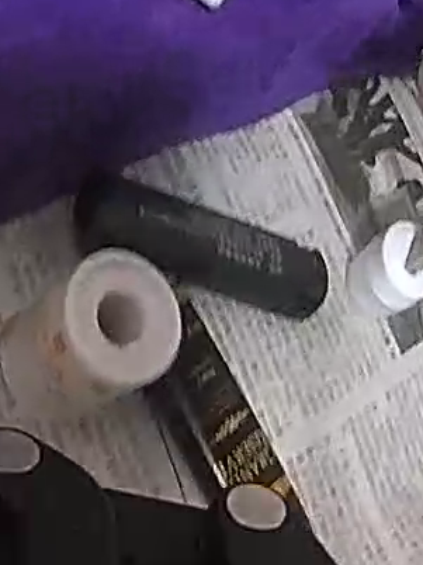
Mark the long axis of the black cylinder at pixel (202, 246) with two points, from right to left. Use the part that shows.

(326, 297) and (76, 195)

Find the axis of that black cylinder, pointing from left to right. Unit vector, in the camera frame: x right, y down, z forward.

(0.81, 0.32, 0.49)

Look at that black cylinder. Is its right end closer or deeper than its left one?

deeper

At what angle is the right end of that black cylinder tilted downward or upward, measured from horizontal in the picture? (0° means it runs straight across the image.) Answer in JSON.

{"direction": "down", "degrees": 22}

